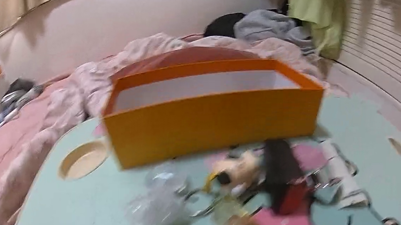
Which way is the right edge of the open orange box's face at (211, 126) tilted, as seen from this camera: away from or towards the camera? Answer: Away
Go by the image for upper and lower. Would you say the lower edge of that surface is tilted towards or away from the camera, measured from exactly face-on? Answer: Away
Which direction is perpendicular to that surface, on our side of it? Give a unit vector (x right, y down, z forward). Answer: (0.20, 0.46, -0.87)
